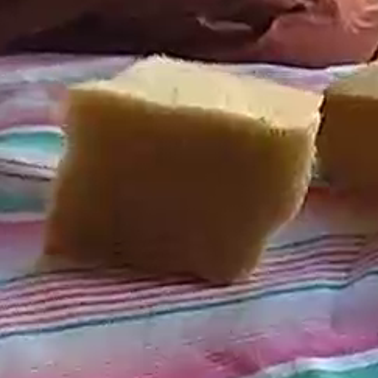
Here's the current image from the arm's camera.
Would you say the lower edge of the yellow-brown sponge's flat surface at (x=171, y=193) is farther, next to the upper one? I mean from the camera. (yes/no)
yes

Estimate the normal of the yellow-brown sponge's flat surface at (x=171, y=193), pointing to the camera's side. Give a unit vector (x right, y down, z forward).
x=-0.03, y=0.28, z=-0.96

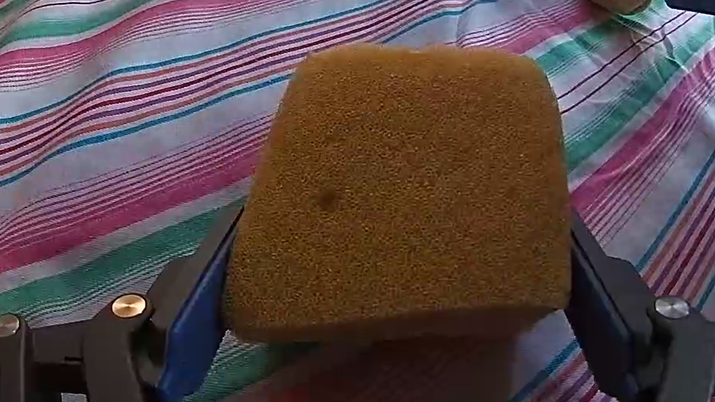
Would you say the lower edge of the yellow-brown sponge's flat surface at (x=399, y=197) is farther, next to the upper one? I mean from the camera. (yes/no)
no

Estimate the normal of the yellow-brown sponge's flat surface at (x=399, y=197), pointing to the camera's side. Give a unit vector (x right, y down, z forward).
x=-0.11, y=-0.45, z=-0.89

